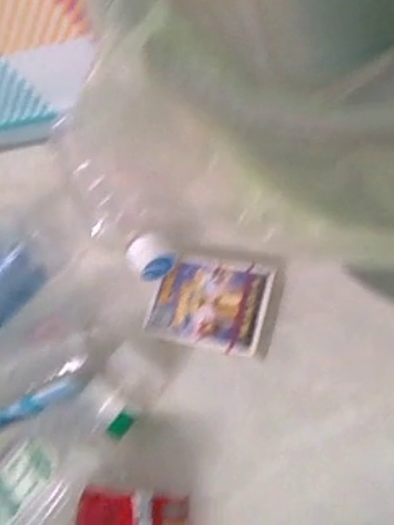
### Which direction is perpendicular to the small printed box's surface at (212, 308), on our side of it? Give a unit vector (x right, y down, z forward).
x=-0.39, y=-0.32, z=-0.86

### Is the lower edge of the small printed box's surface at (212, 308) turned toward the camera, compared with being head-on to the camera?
yep

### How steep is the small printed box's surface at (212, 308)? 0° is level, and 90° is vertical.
1°

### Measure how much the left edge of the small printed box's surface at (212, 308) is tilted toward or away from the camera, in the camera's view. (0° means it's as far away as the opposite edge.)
23° away from the camera

